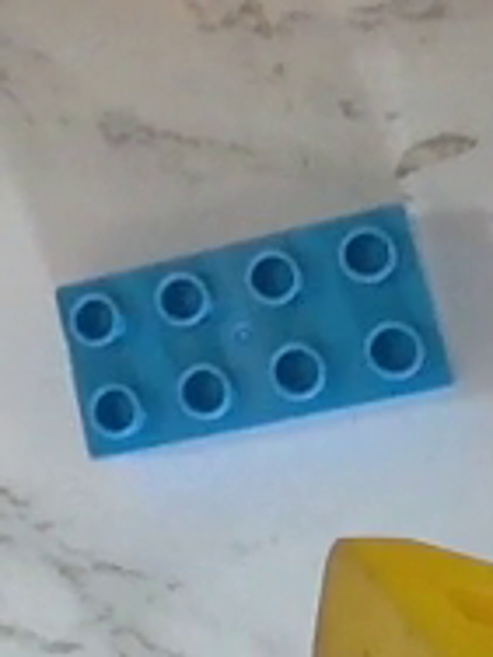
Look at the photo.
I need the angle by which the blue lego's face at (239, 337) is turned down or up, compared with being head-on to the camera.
up by 1 degree
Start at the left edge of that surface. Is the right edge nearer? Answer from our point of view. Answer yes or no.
yes
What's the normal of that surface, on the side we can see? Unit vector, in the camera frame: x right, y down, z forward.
[-0.18, -0.03, -0.98]
